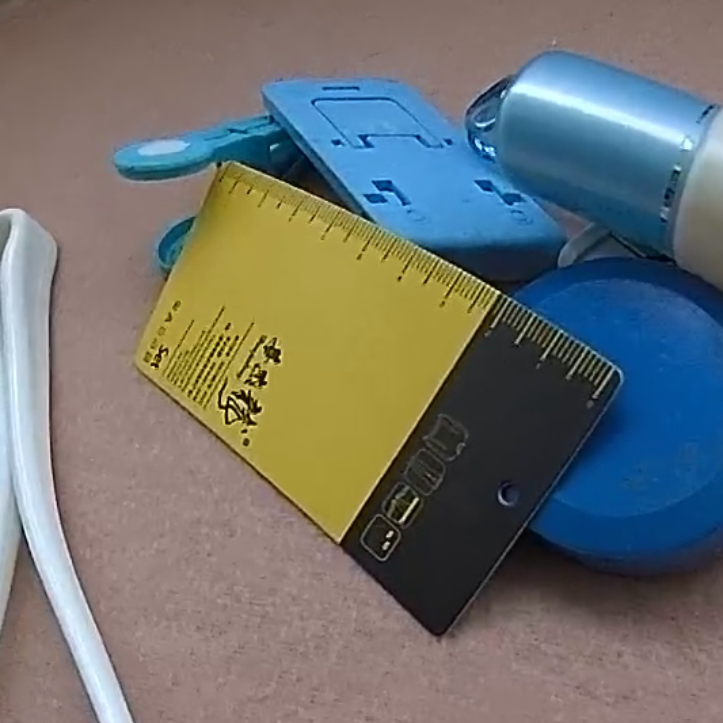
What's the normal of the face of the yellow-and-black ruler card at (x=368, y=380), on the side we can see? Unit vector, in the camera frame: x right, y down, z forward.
(-0.57, -0.25, -0.78)
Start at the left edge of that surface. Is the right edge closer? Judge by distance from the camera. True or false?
True.
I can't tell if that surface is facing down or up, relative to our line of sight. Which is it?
Up.
